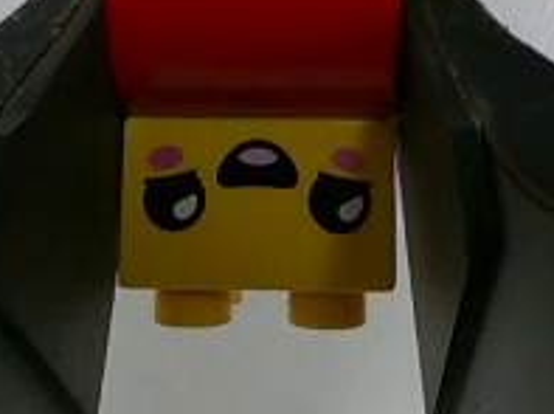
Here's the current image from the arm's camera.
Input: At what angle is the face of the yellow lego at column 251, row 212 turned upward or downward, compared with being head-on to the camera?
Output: 15° down
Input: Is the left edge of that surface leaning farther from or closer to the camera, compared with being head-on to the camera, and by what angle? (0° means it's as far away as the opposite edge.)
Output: 5° farther
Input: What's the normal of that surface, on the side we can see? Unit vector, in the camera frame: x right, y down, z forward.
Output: [-0.06, 0.26, -0.96]
